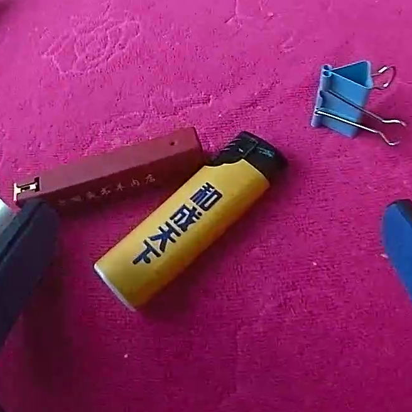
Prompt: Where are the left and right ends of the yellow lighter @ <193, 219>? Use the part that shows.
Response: <113, 293> and <270, 142>

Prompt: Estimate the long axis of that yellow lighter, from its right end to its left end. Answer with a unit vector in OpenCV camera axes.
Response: (-0.69, 0.69, -0.22)

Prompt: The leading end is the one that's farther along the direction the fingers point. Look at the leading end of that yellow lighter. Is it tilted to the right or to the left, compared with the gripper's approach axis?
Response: right

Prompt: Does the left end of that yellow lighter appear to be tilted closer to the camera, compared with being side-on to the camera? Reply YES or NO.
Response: YES

